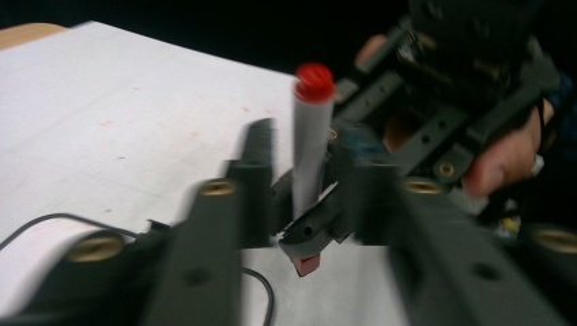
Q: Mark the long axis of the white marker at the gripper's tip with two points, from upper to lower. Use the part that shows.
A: (316, 63) and (304, 219)
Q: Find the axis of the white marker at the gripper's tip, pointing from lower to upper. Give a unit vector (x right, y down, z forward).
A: [0.03, -0.83, -0.56]
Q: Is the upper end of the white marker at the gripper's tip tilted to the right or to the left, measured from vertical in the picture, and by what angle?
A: 5 degrees to the right.
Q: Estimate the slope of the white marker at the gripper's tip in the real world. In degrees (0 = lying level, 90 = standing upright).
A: 79 degrees.
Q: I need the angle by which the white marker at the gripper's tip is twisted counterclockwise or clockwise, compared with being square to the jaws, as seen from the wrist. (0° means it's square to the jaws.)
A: 2 degrees clockwise.
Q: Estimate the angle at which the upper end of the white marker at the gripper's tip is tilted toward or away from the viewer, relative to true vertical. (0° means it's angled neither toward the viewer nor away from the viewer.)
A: 4 degrees away from the viewer.
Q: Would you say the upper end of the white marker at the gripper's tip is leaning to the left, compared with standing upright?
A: Yes.
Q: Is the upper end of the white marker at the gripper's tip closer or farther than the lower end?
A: Closer.
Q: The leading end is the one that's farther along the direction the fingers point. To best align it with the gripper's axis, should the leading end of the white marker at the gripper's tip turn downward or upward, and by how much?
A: Turn it 74 degrees upward.
